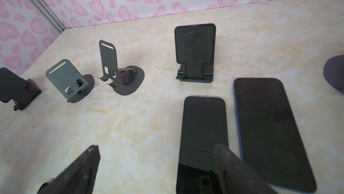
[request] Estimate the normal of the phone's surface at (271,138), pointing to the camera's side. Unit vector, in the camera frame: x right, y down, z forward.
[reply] [-0.18, -0.46, -0.87]
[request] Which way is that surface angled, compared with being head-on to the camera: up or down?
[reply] up
